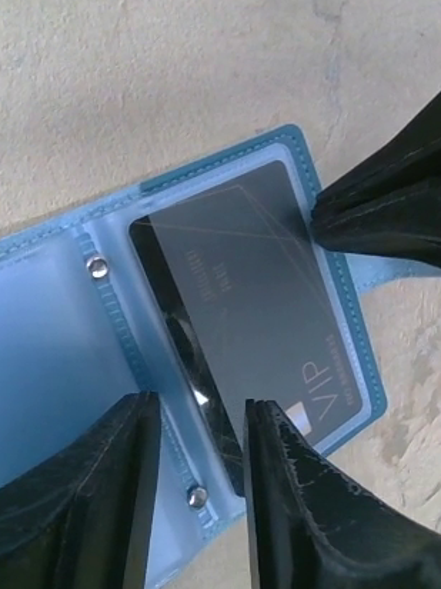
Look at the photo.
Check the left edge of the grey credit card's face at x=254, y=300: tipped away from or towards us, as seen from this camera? towards
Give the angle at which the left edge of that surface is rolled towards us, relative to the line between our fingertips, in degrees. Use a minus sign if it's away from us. 32
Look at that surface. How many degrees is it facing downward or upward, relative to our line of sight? 1 deg down
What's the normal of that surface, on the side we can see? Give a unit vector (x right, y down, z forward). [0.52, 0.01, -0.85]
